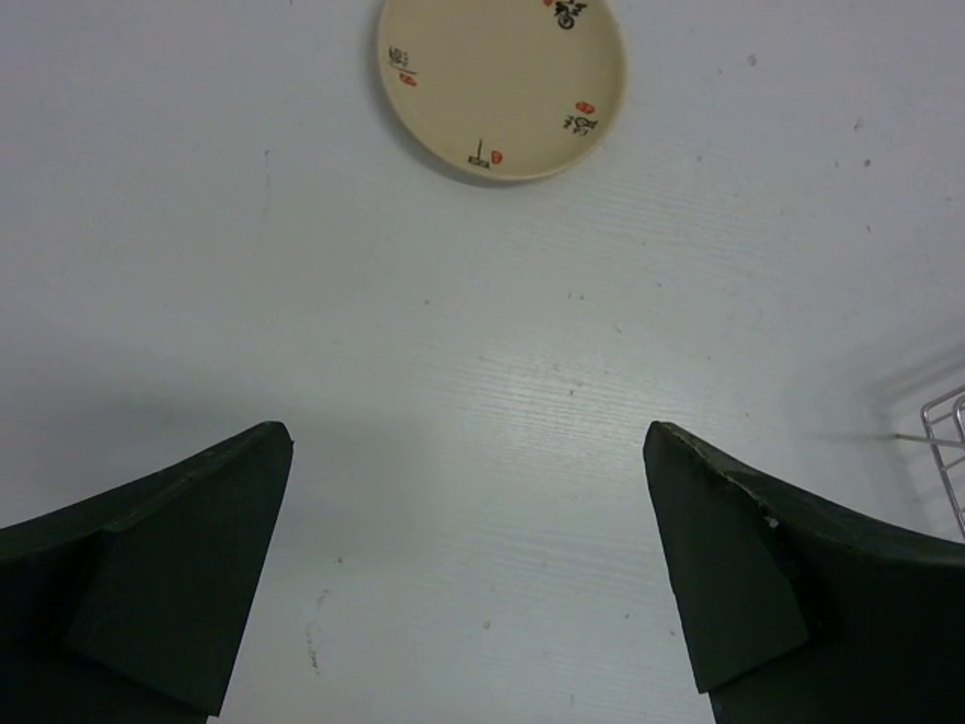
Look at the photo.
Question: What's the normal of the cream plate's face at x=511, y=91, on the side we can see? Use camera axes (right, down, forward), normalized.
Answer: [0.16, -0.11, -0.98]

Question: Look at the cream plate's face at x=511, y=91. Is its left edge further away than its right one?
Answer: no

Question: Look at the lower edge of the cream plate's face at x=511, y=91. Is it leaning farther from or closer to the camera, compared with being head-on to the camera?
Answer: closer to the camera

